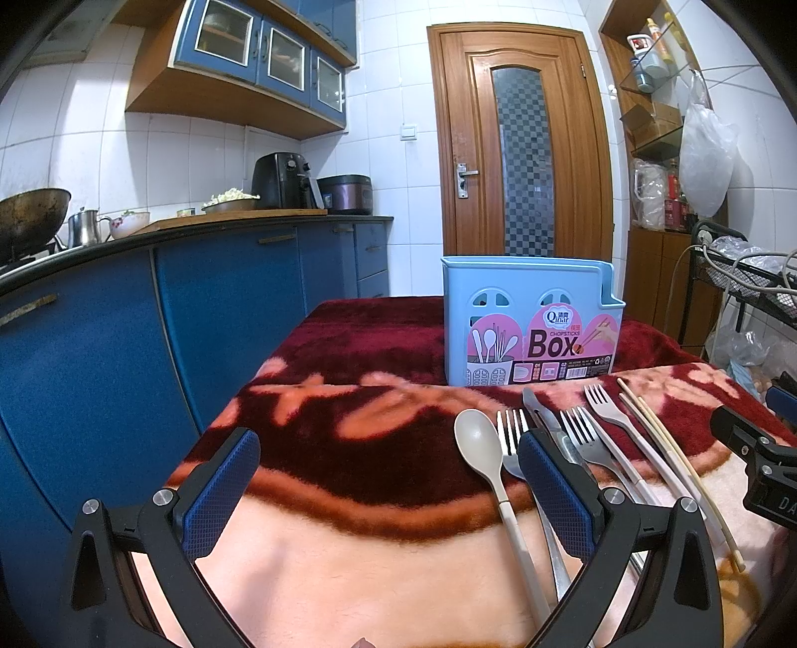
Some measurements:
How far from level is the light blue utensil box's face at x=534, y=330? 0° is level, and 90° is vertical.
88 degrees.
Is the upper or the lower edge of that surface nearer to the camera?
Upper.
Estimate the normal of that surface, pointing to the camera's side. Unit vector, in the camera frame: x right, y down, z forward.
[-0.07, 0.29, -0.95]
